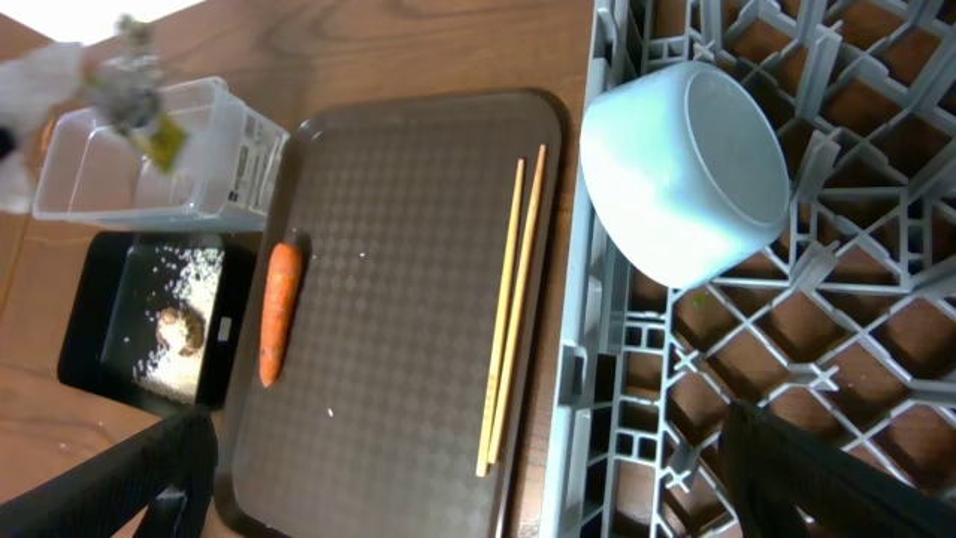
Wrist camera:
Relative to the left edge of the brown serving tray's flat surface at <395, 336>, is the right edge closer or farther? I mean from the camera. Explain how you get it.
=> Normal (right, down, forward): [-0.45, -0.20, -0.87]
Result: closer
